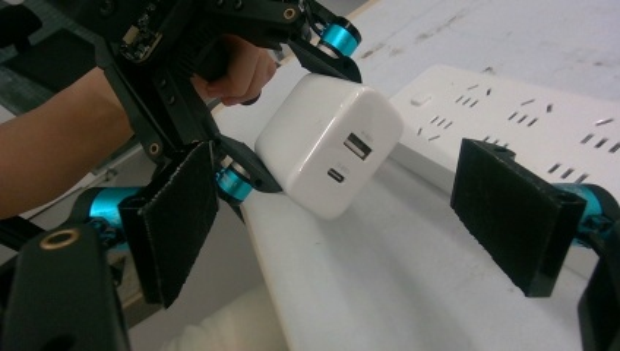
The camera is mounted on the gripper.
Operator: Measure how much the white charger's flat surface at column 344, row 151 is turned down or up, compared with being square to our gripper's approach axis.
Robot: down by 2 degrees
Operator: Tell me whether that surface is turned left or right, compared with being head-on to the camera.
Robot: right
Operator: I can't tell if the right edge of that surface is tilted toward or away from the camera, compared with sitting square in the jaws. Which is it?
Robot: away
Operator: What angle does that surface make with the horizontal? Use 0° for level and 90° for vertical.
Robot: 77 degrees
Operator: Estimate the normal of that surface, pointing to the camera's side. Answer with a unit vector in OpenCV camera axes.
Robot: x=0.26, y=0.33, z=-0.91
